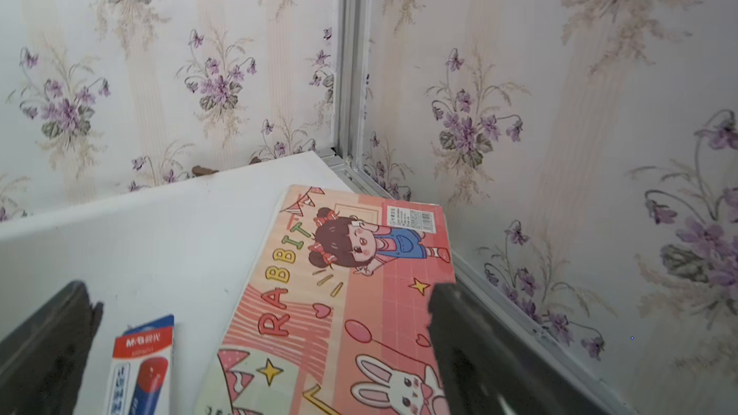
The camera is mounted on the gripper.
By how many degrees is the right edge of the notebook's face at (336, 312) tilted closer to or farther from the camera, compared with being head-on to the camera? farther by 6 deg
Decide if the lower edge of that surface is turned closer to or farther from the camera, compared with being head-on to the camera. closer
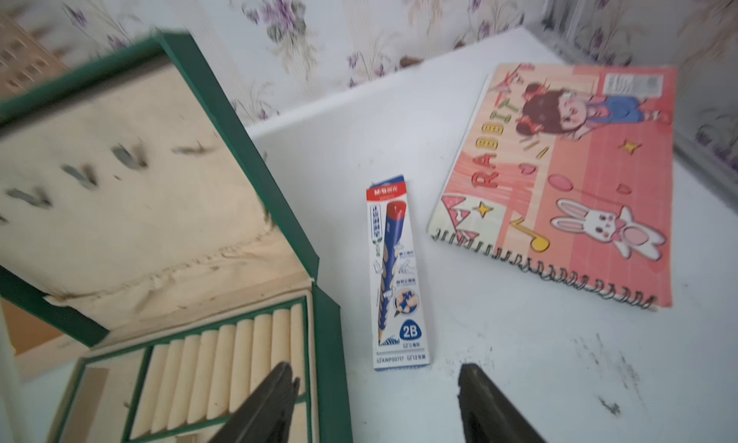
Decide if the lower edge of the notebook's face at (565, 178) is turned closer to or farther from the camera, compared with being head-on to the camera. closer
